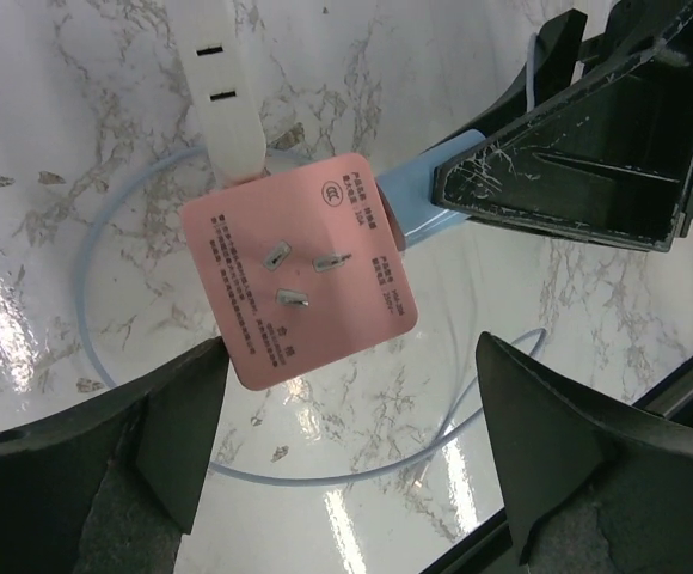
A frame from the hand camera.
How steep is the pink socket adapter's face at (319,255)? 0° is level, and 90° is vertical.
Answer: 18 deg
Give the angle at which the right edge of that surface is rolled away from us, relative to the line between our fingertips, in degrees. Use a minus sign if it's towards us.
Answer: 14
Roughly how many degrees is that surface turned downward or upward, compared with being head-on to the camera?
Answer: 4 deg upward
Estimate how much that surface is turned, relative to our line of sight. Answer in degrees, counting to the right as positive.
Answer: 9
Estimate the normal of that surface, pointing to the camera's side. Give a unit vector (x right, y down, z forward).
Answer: (0.22, 0.00, -0.98)
